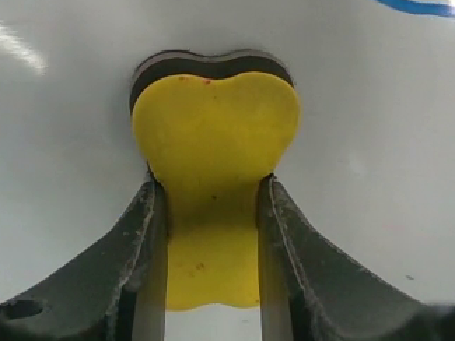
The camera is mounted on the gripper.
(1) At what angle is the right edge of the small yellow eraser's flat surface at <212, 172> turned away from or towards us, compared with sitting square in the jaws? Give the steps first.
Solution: Normal (right, down, forward): [0.13, 0.48, -0.87]
Line between the fingertips: [1.00, 0.00, 0.01]
Result: 7 degrees away
